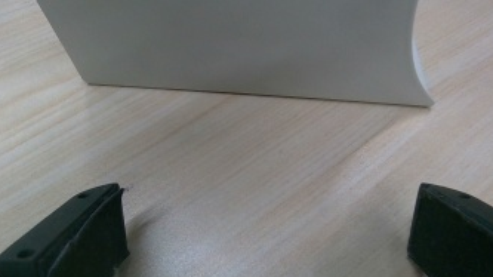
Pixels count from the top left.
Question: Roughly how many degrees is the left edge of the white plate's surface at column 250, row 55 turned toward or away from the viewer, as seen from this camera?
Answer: 5° away

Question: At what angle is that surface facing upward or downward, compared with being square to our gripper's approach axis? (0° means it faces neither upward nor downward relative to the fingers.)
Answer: 40° down

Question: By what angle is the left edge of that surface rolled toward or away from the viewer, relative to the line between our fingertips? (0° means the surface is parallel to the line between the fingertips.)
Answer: 6° away

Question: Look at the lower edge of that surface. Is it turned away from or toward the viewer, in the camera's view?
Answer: Away

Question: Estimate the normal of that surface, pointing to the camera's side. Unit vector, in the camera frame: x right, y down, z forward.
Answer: x=-0.08, y=0.77, z=-0.63

